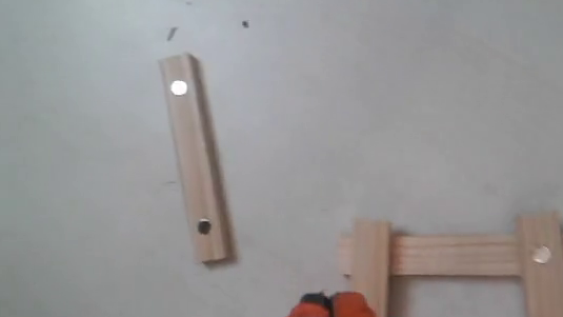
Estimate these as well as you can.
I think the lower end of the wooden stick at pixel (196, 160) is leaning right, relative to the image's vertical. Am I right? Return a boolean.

True

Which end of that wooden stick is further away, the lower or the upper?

Upper

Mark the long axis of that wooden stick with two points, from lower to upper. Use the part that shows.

(215, 260) and (177, 54)

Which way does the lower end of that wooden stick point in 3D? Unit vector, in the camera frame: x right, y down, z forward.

(0.19, 0.97, -0.17)

